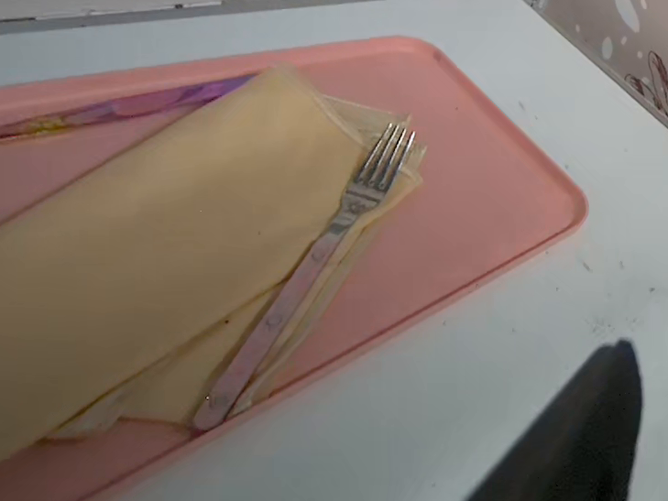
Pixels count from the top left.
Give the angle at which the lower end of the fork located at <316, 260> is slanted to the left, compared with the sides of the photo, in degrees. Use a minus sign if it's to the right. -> 35
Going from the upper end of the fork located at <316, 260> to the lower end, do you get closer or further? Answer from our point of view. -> closer
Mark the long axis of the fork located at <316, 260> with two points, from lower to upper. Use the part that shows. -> <198, 430> and <409, 126>
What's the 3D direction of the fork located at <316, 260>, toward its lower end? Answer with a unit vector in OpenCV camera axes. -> [-0.35, 0.66, -0.66]
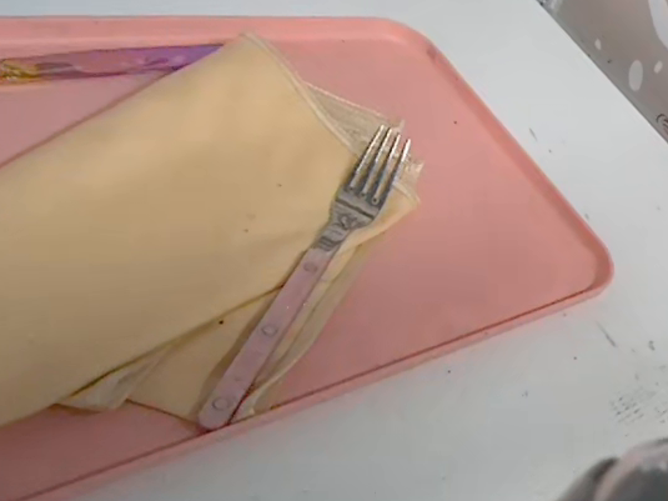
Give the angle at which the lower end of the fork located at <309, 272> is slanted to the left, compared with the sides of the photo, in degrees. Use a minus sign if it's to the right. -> 34
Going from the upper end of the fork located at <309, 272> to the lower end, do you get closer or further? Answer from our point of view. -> closer
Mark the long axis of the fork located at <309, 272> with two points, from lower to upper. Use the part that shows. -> <204, 429> and <405, 128>
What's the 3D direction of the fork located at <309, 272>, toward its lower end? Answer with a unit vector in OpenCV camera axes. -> [-0.38, 0.59, -0.71]
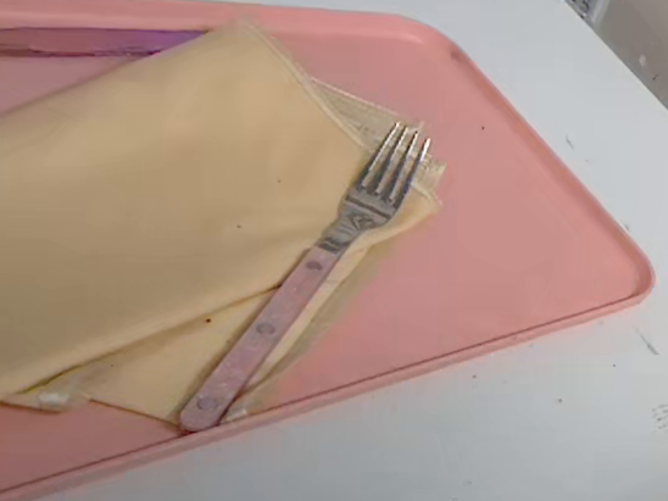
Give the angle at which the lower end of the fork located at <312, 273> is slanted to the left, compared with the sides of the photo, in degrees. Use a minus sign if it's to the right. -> 39
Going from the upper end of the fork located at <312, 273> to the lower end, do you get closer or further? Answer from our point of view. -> closer
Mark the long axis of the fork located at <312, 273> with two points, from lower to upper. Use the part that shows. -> <185, 430> and <424, 133>
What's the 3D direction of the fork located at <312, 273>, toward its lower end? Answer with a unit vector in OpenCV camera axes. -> [-0.40, 0.56, -0.72]
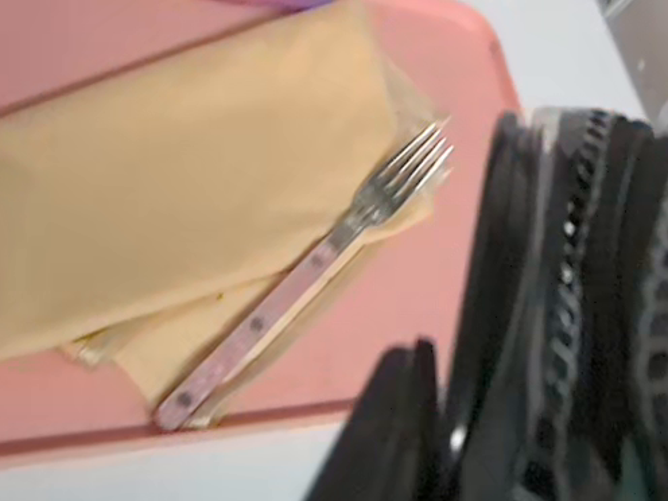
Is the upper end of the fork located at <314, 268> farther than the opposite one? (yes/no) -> yes
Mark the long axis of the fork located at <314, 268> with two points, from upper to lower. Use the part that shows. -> <444, 130> and <160, 431>
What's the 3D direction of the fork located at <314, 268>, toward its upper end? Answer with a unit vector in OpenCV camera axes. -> [0.54, -0.52, 0.66]
